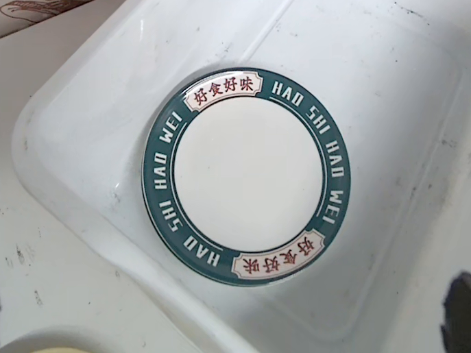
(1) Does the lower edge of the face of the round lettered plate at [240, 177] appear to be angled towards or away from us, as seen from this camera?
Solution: towards
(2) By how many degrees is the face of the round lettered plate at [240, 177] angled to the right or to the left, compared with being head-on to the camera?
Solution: 5° right
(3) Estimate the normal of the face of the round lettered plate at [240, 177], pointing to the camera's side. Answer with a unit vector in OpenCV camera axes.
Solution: [0.08, -0.31, -0.95]
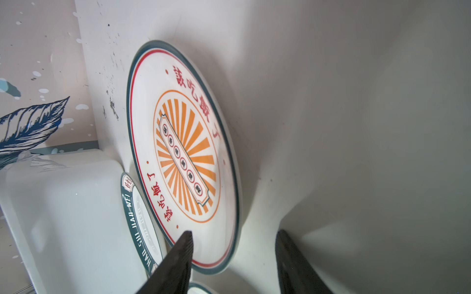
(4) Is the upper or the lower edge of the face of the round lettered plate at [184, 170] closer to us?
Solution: upper
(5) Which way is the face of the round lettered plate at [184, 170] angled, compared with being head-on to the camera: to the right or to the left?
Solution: left
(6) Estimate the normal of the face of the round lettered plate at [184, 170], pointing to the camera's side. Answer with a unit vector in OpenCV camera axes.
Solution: [-0.68, 0.22, -0.70]
